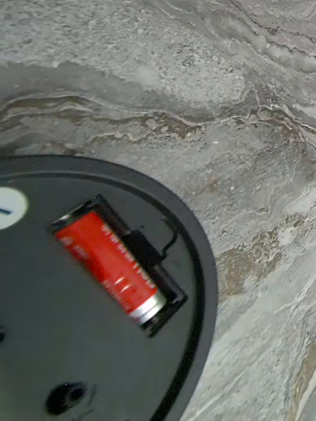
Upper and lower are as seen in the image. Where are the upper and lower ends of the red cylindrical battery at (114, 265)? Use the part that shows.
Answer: (73, 212) and (153, 317)
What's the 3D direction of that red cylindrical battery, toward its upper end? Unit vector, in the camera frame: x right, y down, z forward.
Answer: (-0.52, -0.84, -0.14)
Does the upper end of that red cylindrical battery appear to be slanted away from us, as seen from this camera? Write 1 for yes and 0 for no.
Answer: 0
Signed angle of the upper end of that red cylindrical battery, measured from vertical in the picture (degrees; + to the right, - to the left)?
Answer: -38
